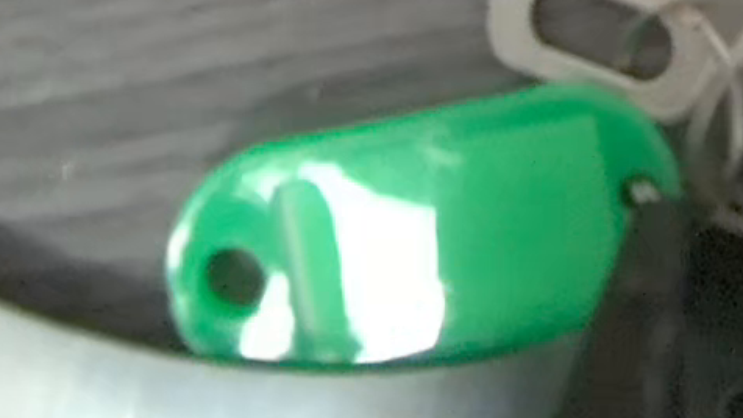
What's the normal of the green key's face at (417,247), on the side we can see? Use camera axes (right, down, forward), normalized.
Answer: x=-0.34, y=0.34, z=-0.87
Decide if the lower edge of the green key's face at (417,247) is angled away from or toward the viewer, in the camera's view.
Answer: away from the viewer
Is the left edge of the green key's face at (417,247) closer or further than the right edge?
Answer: further
